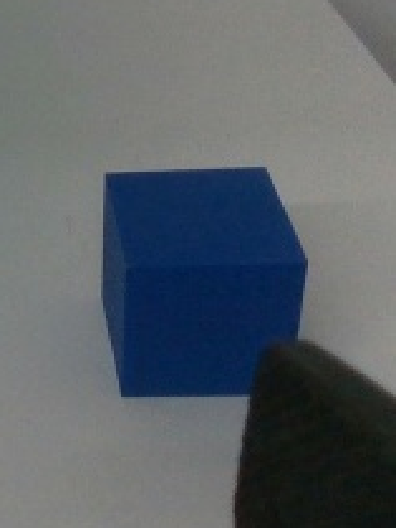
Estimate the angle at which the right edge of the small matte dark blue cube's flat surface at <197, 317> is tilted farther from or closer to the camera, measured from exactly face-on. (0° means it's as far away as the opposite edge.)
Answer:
Farther from the camera by 14°
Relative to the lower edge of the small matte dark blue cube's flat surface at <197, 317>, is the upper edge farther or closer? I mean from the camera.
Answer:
Closer
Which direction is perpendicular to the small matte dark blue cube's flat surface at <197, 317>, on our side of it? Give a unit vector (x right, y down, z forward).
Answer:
x=0.19, y=0.59, z=-0.79
